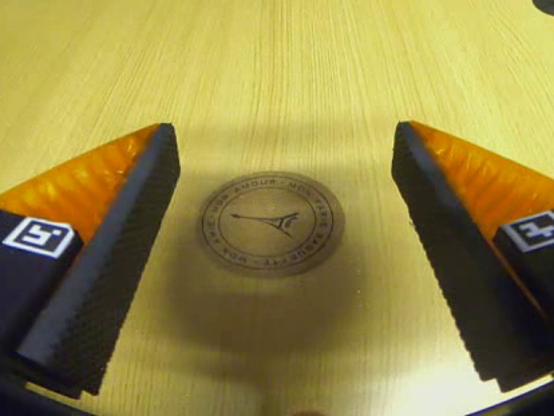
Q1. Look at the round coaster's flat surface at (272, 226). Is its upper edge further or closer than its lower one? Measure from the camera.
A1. further

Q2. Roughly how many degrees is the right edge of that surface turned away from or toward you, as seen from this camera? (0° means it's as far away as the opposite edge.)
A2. toward by 8 deg

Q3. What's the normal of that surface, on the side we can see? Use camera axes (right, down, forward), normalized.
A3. (-0.12, -0.37, -0.92)

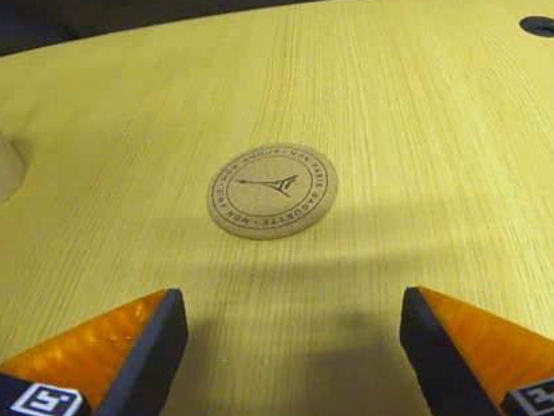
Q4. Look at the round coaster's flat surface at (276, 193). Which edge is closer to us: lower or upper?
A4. lower

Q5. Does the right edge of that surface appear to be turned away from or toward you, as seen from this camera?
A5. toward

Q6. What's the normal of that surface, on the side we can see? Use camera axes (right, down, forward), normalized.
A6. (-0.20, -0.61, -0.77)

